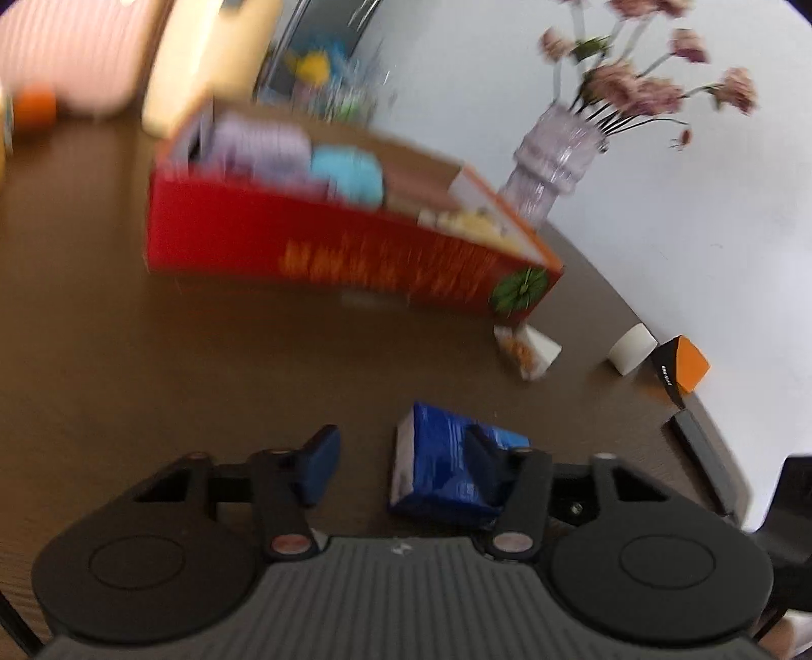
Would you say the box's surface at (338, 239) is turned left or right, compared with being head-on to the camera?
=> Right
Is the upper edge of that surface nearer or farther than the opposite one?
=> Nearer
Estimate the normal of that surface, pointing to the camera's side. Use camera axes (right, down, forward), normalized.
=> [0.28, 0.76, -0.59]
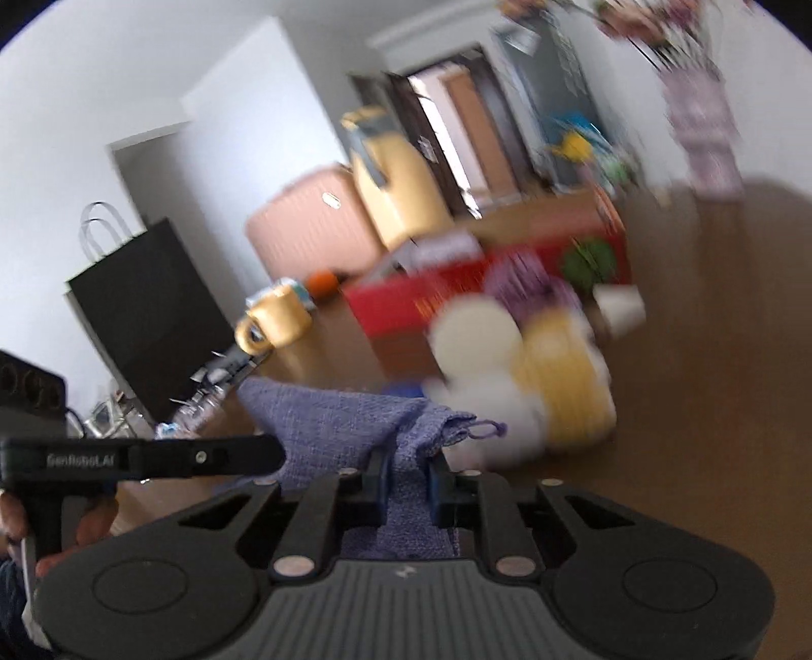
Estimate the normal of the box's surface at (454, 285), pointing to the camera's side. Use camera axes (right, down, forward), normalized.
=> [-0.31, 0.58, -0.75]
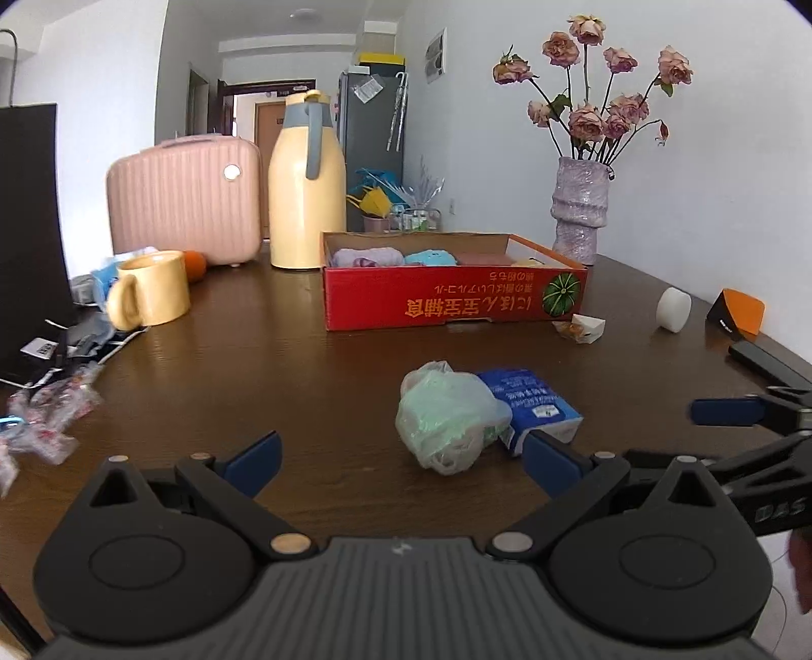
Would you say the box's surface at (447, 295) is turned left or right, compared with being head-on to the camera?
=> Right
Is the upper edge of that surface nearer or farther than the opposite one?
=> Nearer
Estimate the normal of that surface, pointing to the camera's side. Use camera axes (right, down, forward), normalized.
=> [0.22, 0.46, -0.86]
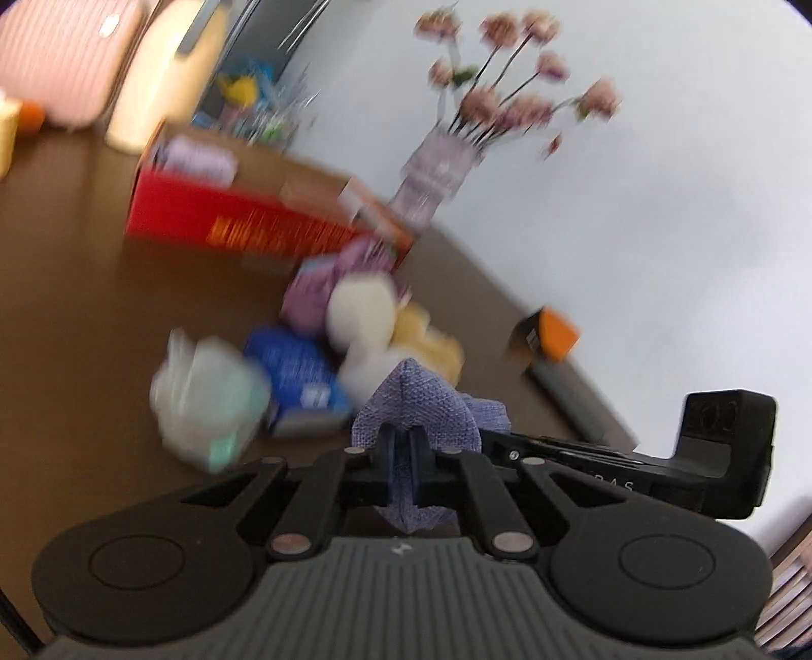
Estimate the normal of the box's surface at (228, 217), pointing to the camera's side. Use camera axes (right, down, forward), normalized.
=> [0.42, 0.72, -0.56]
